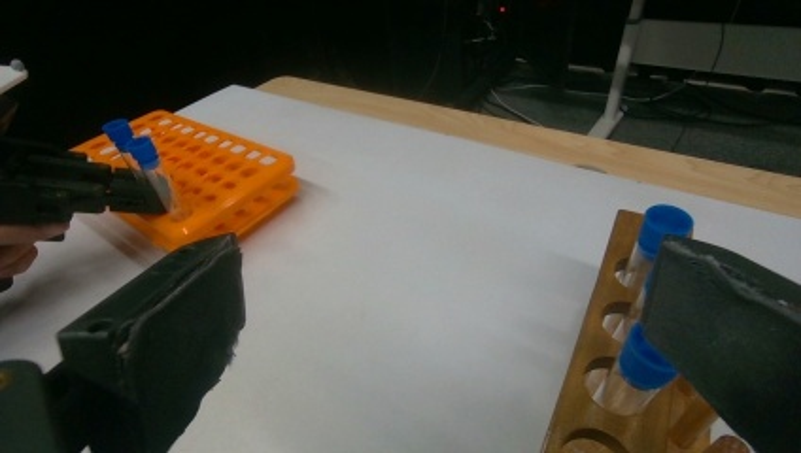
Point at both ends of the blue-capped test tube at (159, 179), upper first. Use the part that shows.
(135, 137) and (182, 219)
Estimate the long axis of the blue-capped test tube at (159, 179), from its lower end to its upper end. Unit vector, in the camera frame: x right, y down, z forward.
(0.02, -0.65, -0.76)
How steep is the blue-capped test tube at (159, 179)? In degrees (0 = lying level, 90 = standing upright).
79°
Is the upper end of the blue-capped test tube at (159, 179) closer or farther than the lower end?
closer
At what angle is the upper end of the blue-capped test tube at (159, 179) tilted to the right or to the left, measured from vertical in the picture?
30° to the left
